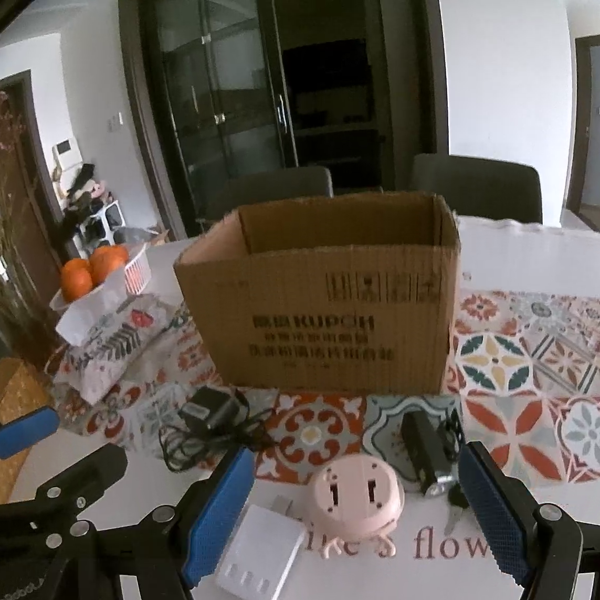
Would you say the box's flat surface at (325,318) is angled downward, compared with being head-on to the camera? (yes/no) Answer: yes
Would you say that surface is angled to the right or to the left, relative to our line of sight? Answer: left
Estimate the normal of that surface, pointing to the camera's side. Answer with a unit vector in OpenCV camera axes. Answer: x=-0.25, y=0.58, z=-0.78
